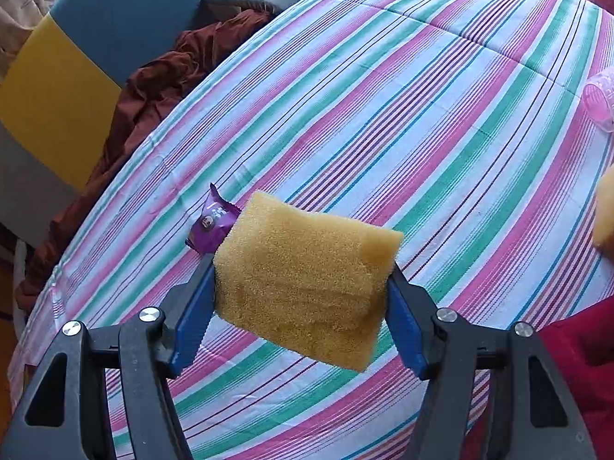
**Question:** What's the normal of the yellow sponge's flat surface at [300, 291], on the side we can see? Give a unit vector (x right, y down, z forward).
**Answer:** [-0.15, 0.11, -0.98]

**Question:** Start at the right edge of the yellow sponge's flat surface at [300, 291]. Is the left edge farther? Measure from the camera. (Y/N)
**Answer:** Y

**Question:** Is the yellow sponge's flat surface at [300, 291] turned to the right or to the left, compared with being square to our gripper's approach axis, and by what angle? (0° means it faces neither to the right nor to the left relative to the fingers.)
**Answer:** to the left by 11 deg

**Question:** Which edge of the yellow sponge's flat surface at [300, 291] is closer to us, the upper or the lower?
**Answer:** the upper edge

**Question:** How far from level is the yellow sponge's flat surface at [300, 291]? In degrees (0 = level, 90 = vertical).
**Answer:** 29 deg

